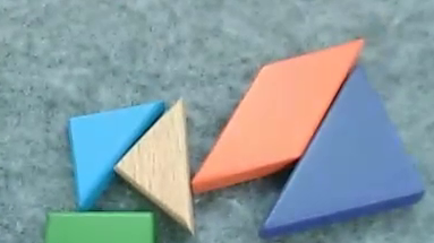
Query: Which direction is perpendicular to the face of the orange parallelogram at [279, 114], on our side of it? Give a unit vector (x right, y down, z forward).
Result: [-0.01, -0.48, -0.88]
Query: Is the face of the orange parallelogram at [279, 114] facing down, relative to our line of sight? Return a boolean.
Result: False
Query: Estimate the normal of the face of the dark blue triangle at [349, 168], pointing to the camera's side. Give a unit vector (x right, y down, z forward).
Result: [-0.04, -0.49, -0.87]
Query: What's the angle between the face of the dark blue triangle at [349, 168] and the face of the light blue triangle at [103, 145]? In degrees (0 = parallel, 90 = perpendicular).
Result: 3°
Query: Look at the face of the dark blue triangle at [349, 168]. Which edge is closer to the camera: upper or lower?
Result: The lower edge
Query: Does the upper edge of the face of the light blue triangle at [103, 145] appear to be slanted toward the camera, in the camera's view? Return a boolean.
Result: False
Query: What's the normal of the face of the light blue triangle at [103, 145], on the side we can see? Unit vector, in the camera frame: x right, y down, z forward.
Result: [0.02, -0.49, -0.87]
